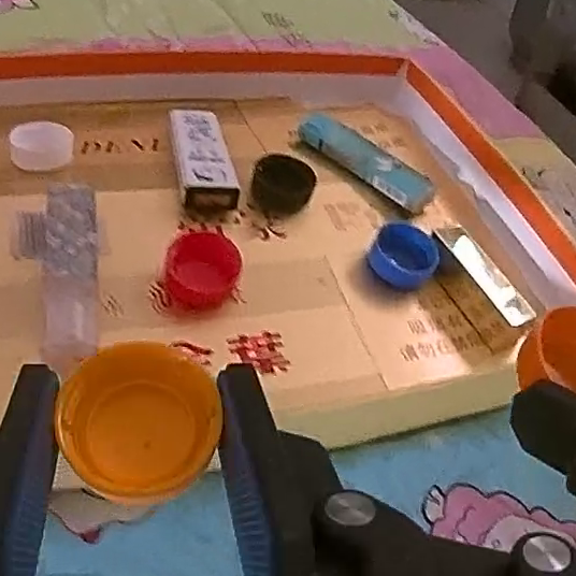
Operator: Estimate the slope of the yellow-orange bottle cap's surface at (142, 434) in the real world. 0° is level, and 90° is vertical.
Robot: 24°
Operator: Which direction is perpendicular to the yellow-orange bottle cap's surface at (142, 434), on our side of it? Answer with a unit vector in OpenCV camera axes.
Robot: (0.16, -0.35, -0.92)
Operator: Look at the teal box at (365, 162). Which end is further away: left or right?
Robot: The left end
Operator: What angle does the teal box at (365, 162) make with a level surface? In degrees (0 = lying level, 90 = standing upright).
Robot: 2°
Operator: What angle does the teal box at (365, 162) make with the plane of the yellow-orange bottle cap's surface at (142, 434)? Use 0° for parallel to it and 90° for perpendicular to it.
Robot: 17°
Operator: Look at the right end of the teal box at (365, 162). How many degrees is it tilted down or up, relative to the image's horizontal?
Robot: 35° down
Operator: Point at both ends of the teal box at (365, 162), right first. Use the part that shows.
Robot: (428, 206) and (301, 119)
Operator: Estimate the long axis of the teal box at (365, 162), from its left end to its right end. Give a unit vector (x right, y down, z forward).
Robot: (0.67, 0.60, -0.43)
